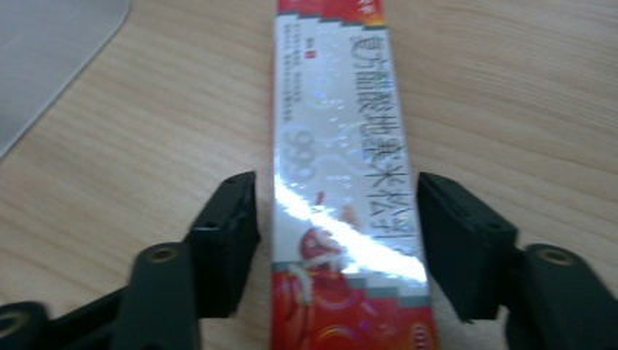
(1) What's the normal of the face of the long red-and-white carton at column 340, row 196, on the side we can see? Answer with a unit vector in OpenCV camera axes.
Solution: x=-0.02, y=-0.38, z=-0.92
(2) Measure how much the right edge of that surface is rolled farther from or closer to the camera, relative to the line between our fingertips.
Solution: 2 degrees closer
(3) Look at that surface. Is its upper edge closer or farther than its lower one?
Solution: farther
